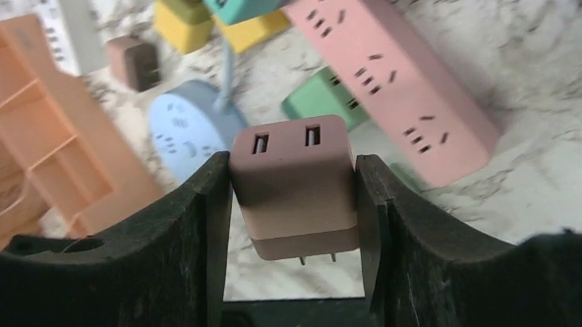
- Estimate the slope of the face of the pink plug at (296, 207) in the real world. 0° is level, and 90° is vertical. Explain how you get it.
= Normal (right, down, forward): [-0.03, 0.63, -0.77]
Up: [-0.61, 0.49, -0.62]
Result: 36 degrees
